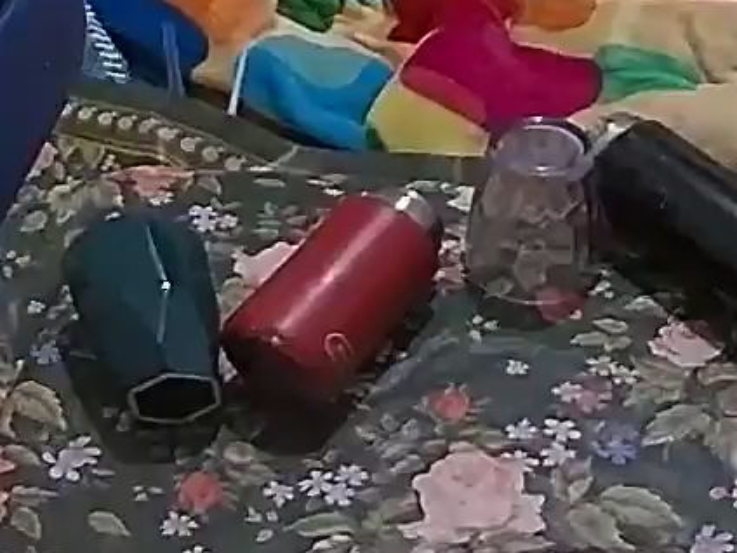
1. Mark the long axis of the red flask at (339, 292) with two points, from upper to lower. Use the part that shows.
(417, 190) and (259, 392)
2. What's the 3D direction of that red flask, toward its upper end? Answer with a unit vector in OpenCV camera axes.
x=0.48, y=-0.67, z=0.56
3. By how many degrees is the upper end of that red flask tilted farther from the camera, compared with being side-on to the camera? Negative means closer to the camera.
33
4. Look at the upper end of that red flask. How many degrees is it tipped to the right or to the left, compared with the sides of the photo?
Right by 38°
